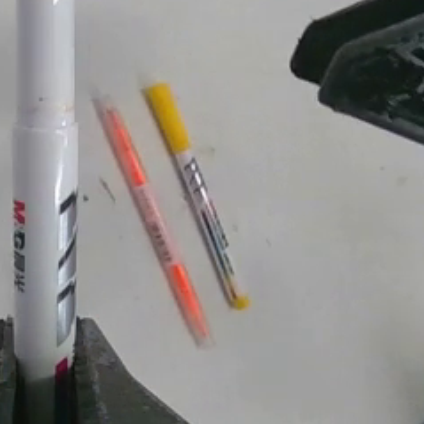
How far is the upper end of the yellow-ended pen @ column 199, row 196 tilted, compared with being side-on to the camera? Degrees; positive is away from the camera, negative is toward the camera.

-2

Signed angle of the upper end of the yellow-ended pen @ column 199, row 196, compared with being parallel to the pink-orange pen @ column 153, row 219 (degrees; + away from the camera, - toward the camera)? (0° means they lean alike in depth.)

1

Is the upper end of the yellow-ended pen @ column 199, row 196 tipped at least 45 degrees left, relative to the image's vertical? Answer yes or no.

No.

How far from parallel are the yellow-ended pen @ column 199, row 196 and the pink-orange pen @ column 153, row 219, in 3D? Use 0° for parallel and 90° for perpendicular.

2 degrees.

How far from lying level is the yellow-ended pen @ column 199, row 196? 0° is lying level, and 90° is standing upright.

1 degree.

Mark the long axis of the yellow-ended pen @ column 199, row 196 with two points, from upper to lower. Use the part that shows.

column 156, row 83 and column 241, row 309

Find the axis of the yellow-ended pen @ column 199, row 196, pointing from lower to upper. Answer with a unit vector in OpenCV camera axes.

(-0.35, -0.94, -0.07)

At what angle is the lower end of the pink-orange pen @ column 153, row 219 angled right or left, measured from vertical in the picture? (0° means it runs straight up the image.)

Right by 23 degrees.

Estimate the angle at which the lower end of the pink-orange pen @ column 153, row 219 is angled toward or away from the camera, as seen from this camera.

Away by 4 degrees.

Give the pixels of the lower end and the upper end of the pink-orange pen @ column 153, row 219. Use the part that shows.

column 205, row 344 and column 100, row 94

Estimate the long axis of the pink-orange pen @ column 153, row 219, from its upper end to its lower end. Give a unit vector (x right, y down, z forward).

(0.38, 0.92, 0.08)

